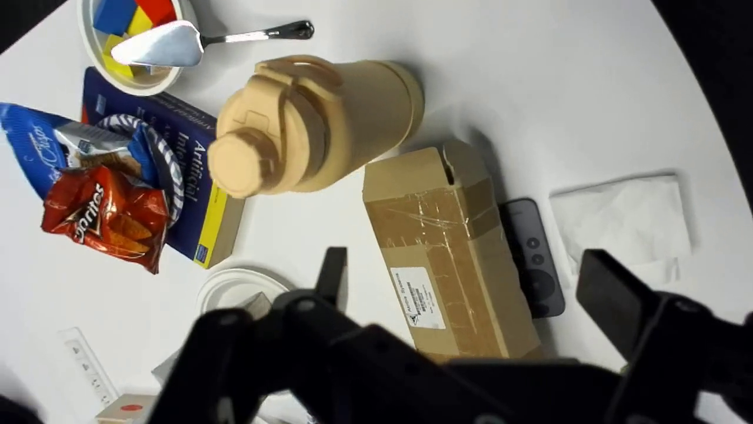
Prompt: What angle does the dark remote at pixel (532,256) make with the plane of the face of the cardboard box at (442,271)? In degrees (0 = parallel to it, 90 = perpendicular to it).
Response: 1 deg

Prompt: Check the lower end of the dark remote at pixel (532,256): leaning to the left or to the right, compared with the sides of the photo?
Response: Right

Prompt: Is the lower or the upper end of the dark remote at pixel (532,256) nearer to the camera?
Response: Upper

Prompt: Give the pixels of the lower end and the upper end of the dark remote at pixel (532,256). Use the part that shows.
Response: (551,316) and (514,199)

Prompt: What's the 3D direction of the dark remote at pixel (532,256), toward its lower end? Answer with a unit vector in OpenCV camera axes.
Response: x=0.35, y=0.92, z=0.19

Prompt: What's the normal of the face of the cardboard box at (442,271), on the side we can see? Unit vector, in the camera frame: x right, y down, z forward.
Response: x=-0.62, y=0.36, z=-0.70

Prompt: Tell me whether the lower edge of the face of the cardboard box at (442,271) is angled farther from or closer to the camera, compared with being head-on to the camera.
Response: Farther

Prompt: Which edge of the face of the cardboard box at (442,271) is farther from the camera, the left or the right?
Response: Left

